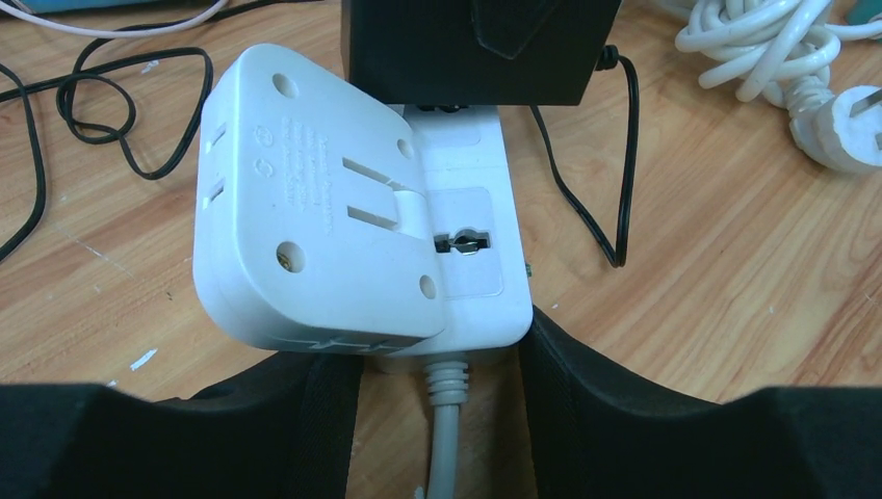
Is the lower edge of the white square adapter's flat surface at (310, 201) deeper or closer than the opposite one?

Closer.

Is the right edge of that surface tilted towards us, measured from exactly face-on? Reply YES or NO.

NO

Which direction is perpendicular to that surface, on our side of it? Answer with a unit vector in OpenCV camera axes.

x=0.74, y=-0.39, z=-0.55

